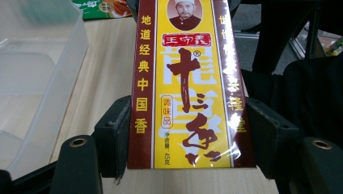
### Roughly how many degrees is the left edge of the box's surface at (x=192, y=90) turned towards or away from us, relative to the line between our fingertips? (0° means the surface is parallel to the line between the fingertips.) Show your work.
Normal (right, down, forward): (-0.01, -0.33, -0.94)
Line between the fingertips: (1.00, 0.00, 0.00)
Result: away from us by 1 deg

